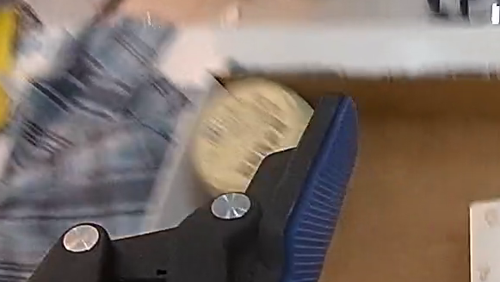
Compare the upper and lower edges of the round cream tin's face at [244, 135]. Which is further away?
the upper edge
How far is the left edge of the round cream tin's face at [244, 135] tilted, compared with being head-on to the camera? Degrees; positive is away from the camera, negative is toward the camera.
33
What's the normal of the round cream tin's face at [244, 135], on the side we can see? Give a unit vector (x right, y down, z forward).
(-0.48, -0.42, -0.77)
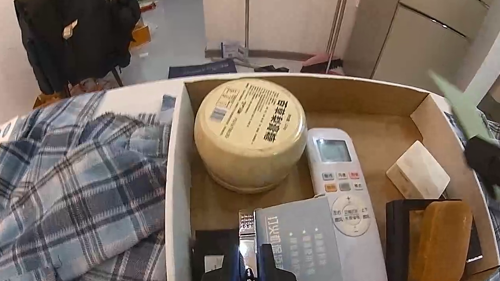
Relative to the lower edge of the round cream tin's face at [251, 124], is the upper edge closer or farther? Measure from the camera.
farther
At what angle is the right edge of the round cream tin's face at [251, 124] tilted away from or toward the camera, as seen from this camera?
5° away from the camera
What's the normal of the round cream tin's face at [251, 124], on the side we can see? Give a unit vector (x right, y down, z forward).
(0.07, -0.57, -0.82)
